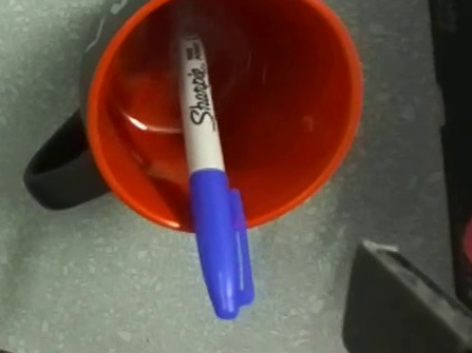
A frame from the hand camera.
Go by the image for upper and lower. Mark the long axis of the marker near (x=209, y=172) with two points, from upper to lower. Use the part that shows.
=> (x=184, y=28) and (x=233, y=318)
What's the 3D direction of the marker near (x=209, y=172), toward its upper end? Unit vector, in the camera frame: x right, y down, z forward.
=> x=-0.16, y=-0.89, z=0.44
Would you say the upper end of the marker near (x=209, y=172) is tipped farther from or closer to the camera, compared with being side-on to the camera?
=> Farther from the camera.
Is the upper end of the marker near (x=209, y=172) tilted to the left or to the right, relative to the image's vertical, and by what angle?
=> To the left by 10 degrees.
